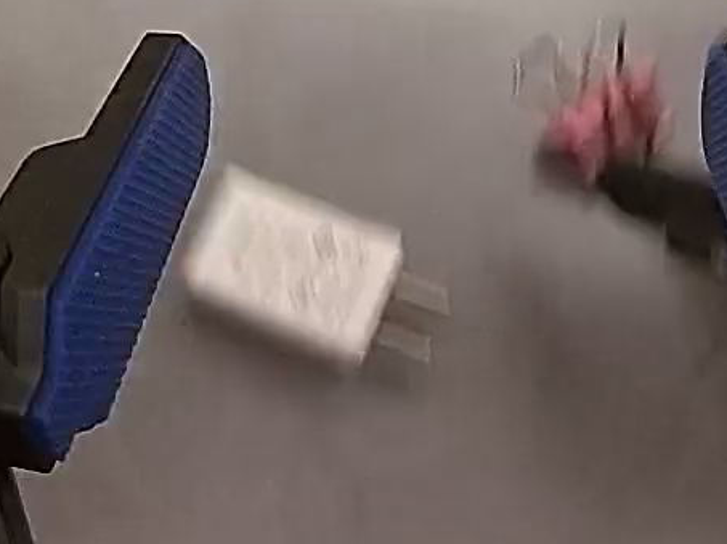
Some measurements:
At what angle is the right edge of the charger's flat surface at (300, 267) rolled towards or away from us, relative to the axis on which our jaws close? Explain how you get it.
Normal (right, down, forward): [0.04, -0.25, -0.97]
Line between the fingertips: [1.00, 0.02, -0.07]
Result: 6° away from us
